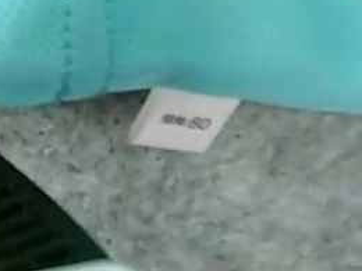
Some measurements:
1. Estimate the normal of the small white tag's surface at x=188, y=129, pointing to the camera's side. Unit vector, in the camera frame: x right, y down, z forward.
[0.35, 0.66, -0.66]
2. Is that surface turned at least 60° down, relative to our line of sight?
No
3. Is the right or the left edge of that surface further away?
Right
